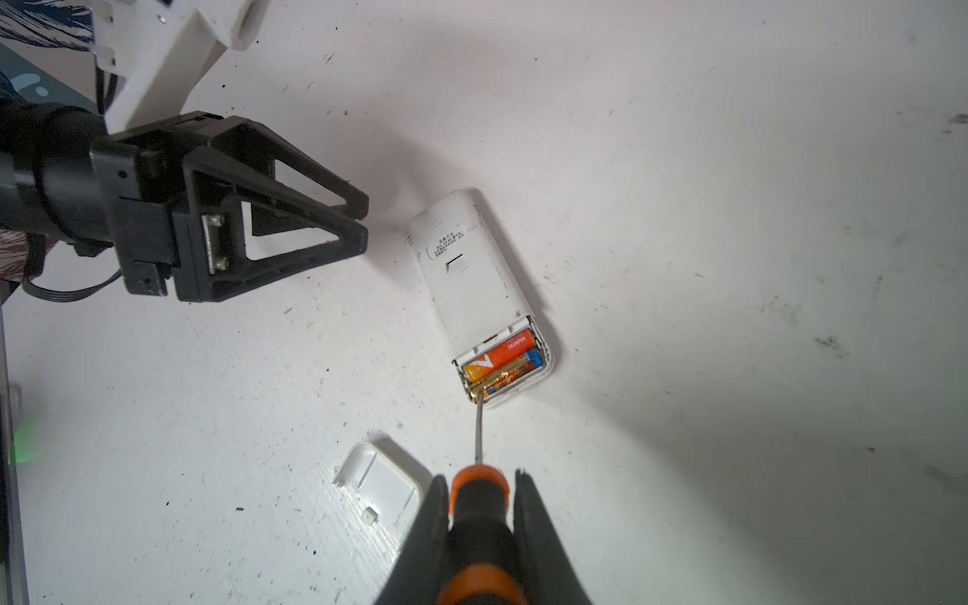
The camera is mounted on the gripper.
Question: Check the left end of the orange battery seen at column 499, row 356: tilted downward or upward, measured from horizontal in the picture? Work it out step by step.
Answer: Ends: left column 466, row 376; right column 533, row 336
Result: downward

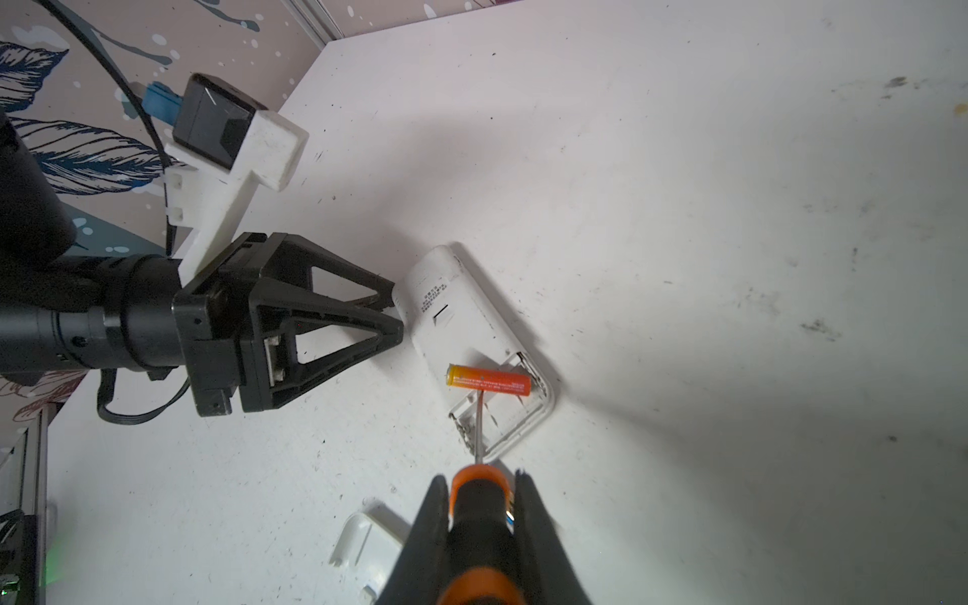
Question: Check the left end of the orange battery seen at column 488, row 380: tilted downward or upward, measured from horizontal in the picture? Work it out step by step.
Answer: Ends: left column 446, row 374; right column 531, row 387
Result: upward

